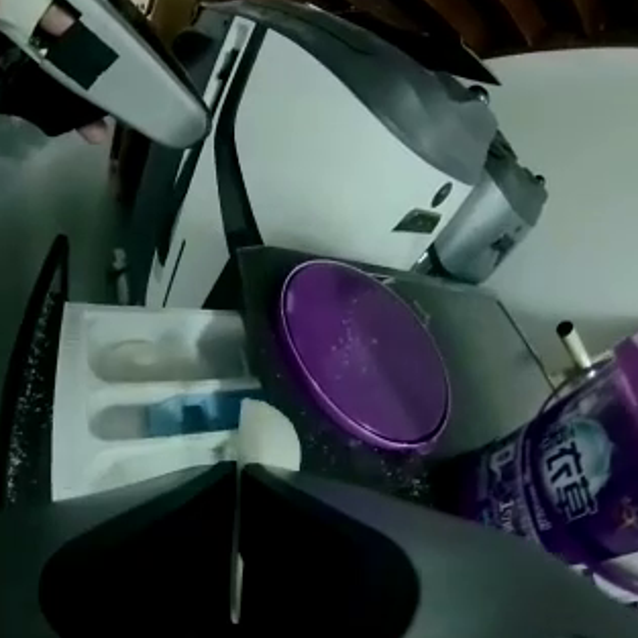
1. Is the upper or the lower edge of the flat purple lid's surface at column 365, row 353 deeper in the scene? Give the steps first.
Normal (right, down, forward): x=0.54, y=-0.58, z=-0.61
Result: The upper edge
